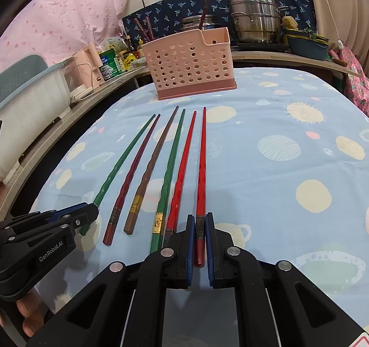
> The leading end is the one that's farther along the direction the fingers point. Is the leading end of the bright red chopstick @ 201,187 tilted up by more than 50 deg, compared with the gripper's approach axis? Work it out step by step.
Ends: upper 204,107; lower 198,267
Axis, lower to upper (right, down, forward): x=0.10, y=-0.72, z=0.69
Fingers: x=0.09, y=-0.22, z=0.97
Result: No
